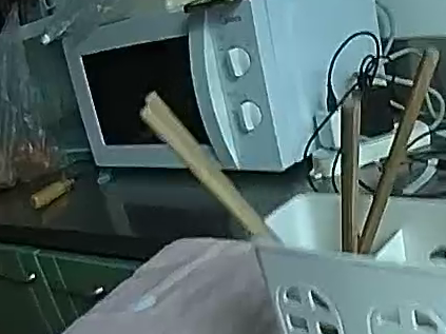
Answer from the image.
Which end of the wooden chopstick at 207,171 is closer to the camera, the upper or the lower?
Upper
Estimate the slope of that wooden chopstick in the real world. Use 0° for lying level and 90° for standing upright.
65 degrees
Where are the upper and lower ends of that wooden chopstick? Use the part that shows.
143,99 and 271,244
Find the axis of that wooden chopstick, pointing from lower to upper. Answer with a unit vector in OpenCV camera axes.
x=-0.64, y=-0.73, z=-0.24
